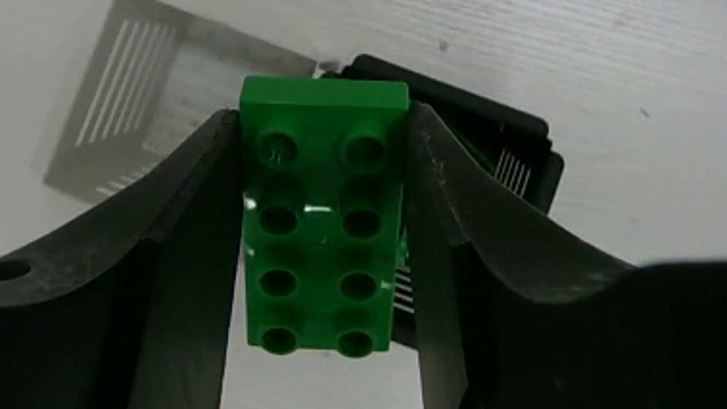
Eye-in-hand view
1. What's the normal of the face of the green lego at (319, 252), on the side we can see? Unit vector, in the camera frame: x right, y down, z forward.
x=0.00, y=0.61, z=-0.79
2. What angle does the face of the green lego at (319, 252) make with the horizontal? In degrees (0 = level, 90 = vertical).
28 degrees.
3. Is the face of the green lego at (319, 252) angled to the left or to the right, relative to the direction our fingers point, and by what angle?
0 degrees.
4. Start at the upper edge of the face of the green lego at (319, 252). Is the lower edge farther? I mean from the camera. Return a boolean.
True
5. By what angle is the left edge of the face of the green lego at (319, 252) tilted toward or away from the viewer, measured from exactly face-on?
3 degrees away.
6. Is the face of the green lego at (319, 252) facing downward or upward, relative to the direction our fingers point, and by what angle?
26 degrees up.
